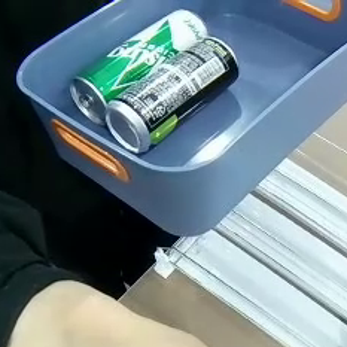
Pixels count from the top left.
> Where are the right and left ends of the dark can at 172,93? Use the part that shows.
231,49 and 116,138
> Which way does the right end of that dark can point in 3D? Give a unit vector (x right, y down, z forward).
x=0.69, y=-0.63, z=0.36
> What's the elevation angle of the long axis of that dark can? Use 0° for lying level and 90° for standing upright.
1°
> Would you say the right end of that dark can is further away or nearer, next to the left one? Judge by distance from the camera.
further away
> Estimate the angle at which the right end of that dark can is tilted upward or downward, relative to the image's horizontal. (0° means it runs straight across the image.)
38° up
